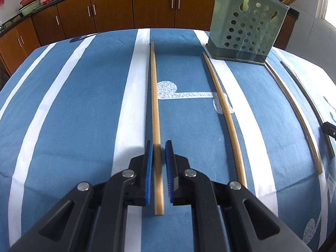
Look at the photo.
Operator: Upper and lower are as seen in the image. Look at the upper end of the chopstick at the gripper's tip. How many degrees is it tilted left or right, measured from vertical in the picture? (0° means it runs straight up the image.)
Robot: Left by 2 degrees
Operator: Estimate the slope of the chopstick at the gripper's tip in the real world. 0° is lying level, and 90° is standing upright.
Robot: 0 degrees
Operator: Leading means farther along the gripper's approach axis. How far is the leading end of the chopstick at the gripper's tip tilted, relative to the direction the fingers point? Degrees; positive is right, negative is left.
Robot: -3
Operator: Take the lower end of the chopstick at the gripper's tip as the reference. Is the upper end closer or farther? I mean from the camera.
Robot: Farther
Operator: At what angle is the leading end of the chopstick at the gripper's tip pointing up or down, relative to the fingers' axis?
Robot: Up by 36 degrees
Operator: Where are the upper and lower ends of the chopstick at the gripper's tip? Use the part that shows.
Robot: column 152, row 42 and column 160, row 215
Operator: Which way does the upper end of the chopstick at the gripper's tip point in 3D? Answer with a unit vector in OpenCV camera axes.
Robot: x=-0.08, y=-0.84, z=0.53
